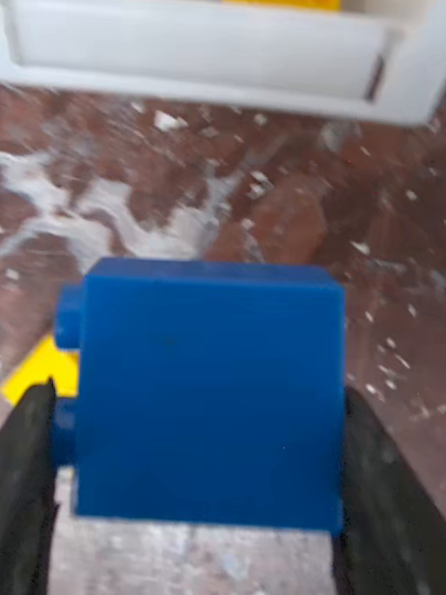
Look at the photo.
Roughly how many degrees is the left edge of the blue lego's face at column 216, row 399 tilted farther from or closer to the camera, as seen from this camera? 2° farther.
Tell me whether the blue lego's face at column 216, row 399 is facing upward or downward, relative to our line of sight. Down.
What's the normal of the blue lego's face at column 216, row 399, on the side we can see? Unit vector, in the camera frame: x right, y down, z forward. (-0.02, 0.30, -0.95)
